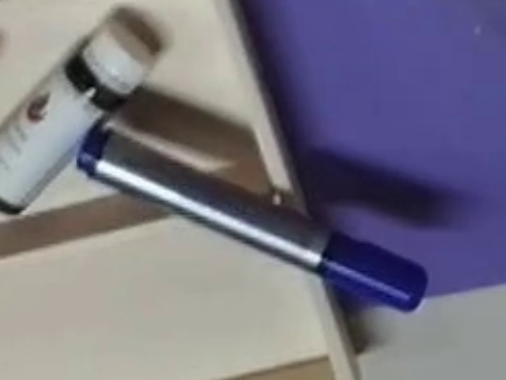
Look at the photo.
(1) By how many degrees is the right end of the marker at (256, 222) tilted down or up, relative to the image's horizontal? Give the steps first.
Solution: Ends: right (422, 298); left (82, 142)
Result: down by 25°
